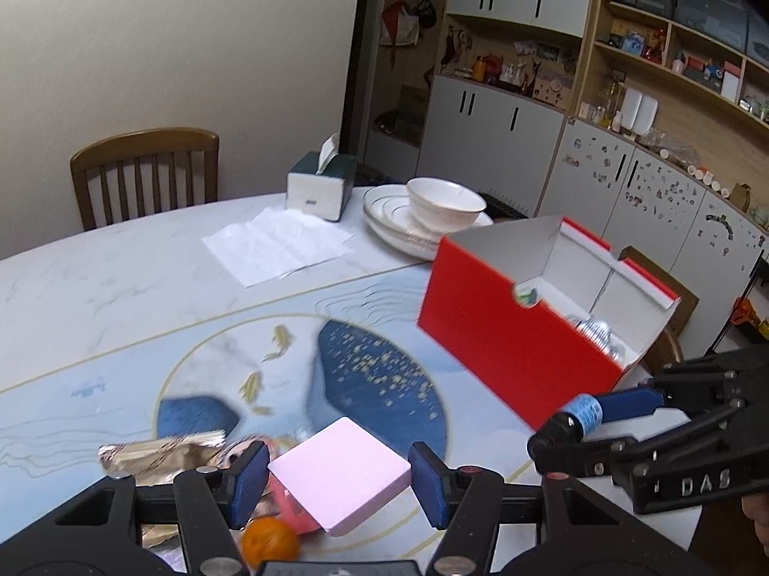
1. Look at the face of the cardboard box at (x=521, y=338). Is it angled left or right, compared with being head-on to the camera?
Left
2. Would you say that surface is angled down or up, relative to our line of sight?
Down
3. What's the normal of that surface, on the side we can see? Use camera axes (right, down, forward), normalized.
(-0.75, 0.23, -0.62)
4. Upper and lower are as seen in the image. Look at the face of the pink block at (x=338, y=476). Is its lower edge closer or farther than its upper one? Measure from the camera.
Closer
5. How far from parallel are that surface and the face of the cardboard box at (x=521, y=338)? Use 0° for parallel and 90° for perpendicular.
80°
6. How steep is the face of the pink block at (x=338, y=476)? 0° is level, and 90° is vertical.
15°
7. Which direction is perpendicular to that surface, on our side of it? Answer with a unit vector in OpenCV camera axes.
(-0.08, -0.86, -0.51)
